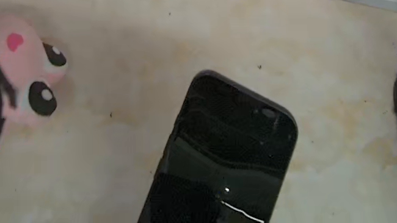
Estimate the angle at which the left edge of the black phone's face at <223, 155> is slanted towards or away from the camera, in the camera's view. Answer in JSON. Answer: {"direction": "none", "degrees": 0}
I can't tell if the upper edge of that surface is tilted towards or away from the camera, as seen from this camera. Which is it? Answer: Towards
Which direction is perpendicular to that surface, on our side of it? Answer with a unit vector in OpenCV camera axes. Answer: (-0.06, 0.32, -0.95)
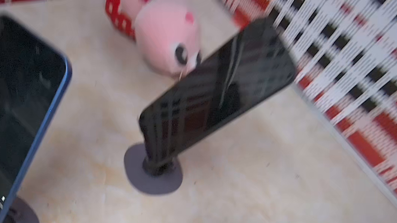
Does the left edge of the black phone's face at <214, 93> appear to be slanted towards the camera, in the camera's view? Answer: Nope
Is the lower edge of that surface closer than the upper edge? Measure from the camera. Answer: Yep
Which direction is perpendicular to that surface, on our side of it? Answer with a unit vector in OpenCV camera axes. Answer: (-0.41, -0.41, -0.82)
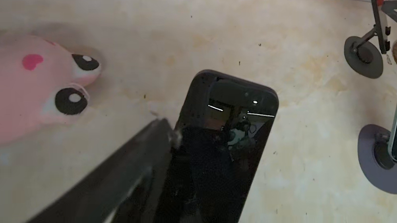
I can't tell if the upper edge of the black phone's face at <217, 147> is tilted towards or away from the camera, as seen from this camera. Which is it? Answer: Towards
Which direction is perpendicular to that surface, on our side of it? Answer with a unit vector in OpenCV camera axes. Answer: (-0.12, 0.47, -0.88)
